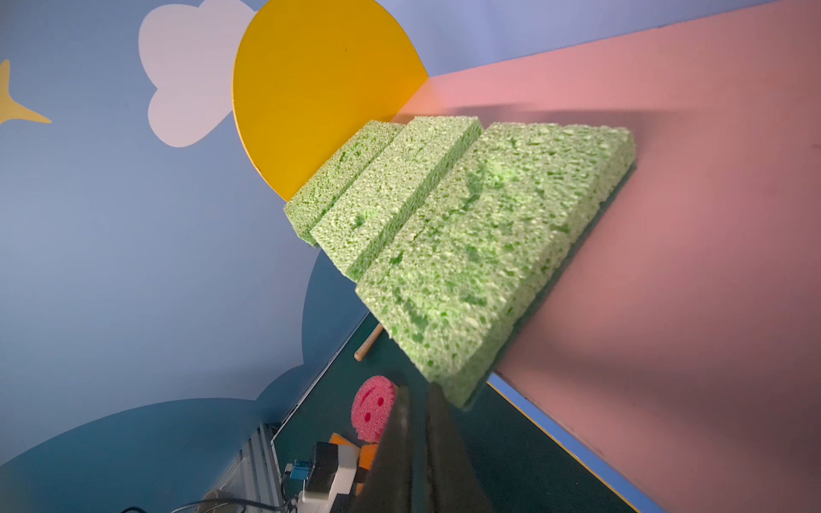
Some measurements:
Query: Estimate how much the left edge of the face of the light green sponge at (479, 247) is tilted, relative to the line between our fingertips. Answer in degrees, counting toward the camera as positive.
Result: -31
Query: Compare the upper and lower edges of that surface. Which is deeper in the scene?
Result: upper
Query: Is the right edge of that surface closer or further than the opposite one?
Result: closer
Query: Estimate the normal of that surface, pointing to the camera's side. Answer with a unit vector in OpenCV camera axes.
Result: x=-0.52, y=-0.55, z=-0.65
